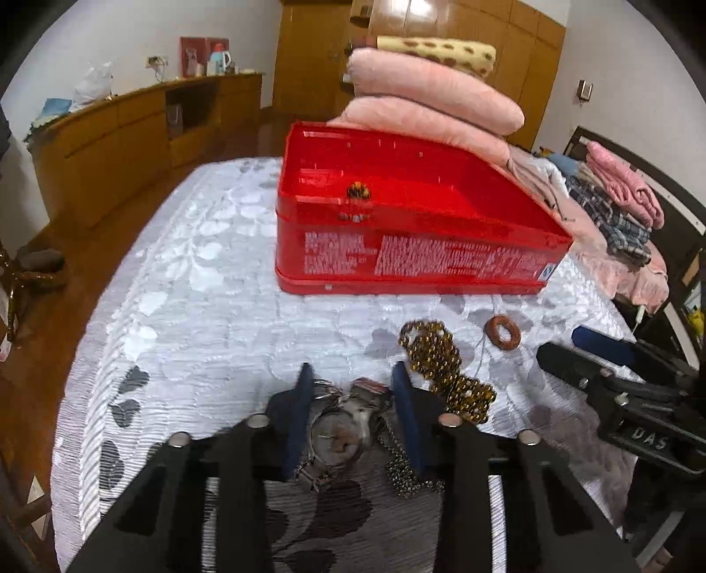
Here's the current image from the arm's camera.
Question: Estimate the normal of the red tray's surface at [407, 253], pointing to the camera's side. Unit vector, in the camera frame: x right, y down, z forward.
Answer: [0.15, 0.69, -0.71]

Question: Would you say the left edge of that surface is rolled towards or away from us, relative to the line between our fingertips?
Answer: Towards us.

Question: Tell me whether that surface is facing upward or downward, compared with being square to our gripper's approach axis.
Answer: Downward.

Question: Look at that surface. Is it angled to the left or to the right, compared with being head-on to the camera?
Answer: To the right.

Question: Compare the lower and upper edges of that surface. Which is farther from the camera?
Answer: The lower edge.

